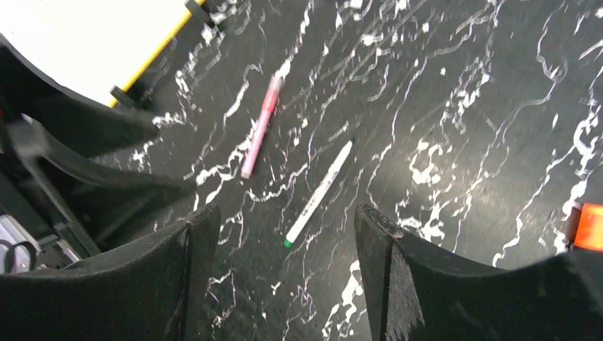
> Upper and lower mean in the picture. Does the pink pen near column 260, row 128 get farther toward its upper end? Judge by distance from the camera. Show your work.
Ends: upper column 278, row 76; lower column 244, row 178
Axis, lower to upper (right, down, forward): x=0.30, y=-0.95, z=0.08
Result: yes
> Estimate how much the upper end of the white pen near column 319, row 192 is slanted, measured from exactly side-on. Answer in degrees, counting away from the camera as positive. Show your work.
Ends: upper column 353, row 139; lower column 285, row 246
Axis, lower to upper (right, down, forward): x=0.53, y=-0.85, z=-0.06
Result: -6
